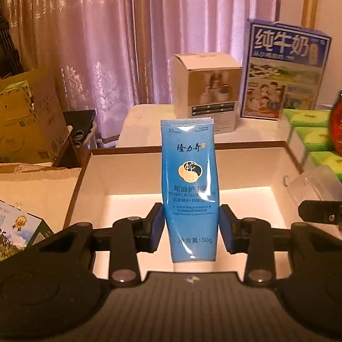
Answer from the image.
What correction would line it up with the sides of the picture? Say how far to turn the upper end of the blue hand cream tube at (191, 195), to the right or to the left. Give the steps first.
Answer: Ends: upper (189, 118); lower (194, 272)
Result: Turn it right by 2 degrees.
